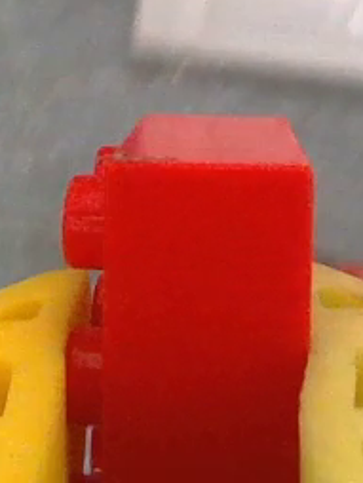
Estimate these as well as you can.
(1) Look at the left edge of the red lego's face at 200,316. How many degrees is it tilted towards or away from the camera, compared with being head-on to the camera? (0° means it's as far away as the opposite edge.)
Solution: 1° towards
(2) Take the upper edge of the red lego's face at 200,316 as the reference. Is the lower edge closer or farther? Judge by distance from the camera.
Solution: farther
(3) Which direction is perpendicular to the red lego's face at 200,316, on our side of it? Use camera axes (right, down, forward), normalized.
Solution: x=-0.01, y=0.35, z=-0.94
